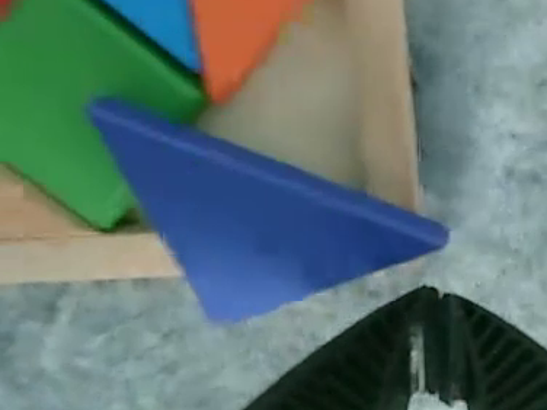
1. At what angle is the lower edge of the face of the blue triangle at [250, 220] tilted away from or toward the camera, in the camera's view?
27 degrees away
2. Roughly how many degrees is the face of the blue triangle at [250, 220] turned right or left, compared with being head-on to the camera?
25 degrees left
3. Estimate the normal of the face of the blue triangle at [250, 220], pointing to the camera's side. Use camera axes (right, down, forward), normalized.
[-0.36, 0.40, -0.84]
